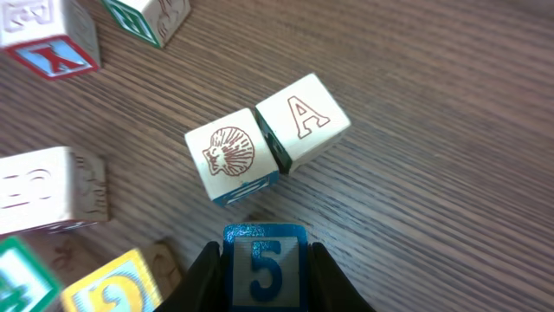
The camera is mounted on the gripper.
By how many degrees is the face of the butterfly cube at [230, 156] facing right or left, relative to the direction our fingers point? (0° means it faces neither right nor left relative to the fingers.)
0 degrees
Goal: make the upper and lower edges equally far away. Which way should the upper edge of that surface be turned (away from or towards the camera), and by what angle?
turn it 14 degrees towards the camera
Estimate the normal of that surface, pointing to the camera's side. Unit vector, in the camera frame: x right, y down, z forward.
(0.01, -0.23, -0.97)
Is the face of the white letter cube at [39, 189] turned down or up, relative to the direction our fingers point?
up
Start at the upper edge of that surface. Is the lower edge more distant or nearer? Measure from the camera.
nearer
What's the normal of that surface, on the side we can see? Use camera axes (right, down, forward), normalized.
(0.01, -0.25, -0.97)
